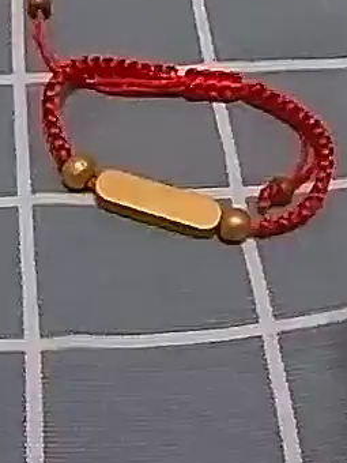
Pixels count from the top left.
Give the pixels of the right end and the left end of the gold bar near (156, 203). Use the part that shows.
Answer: (221, 221) and (93, 185)
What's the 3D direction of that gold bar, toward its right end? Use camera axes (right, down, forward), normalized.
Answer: x=0.96, y=0.28, z=-0.03
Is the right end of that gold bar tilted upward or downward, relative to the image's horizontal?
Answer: Down.
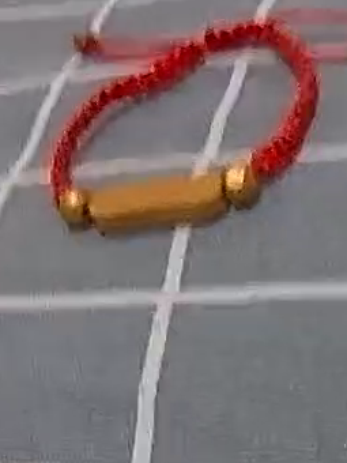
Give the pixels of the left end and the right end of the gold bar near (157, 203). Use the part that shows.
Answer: (88, 215) and (227, 192)
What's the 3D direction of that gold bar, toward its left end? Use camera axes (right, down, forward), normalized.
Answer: x=-0.95, y=0.13, z=0.29
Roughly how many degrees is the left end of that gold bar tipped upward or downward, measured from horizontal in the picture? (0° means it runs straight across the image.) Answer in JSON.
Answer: {"direction": "down", "degrees": 9}
